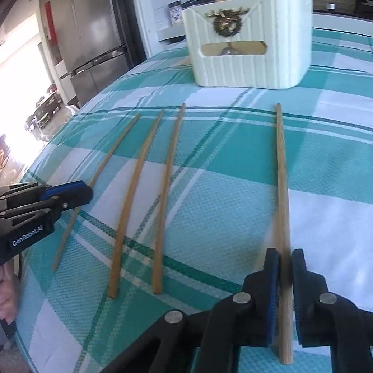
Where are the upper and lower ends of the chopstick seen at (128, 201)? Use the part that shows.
(162, 109) and (112, 298)

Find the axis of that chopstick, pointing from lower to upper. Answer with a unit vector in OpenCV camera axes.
(0.09, -0.74, 0.66)

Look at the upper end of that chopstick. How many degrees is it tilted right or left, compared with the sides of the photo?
Right by 15°.

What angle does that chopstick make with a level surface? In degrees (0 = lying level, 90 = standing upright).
1°.

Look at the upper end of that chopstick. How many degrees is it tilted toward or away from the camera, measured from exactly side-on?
Away by 42°.

